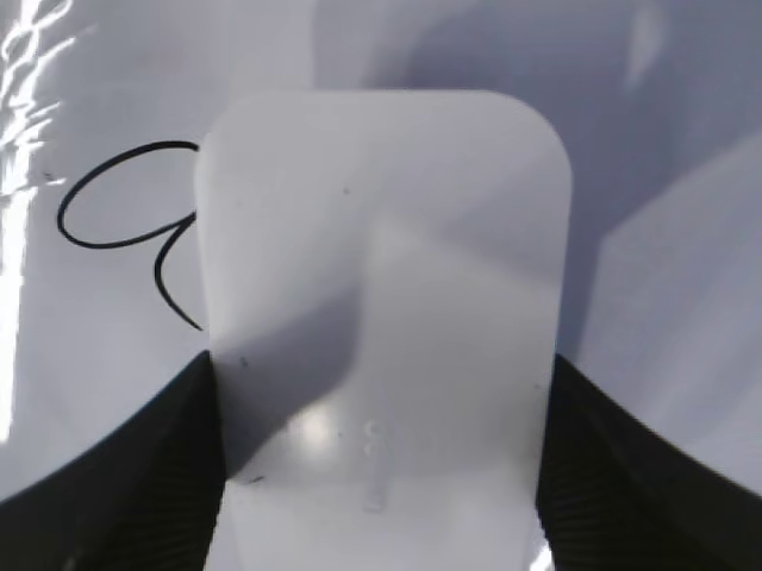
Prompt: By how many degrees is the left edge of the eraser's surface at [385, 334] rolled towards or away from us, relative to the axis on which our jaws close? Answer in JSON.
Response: {"direction": "away", "degrees": 3}

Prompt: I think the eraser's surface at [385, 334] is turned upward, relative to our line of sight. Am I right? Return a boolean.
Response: false

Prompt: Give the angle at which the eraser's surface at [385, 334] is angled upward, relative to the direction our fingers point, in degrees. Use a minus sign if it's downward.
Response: 7

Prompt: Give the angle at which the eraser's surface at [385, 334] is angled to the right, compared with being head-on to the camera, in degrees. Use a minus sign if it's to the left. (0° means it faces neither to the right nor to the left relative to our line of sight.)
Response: -2

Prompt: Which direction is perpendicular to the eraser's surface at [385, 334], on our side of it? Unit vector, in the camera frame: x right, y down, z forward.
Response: [-0.03, 0.33, -0.94]

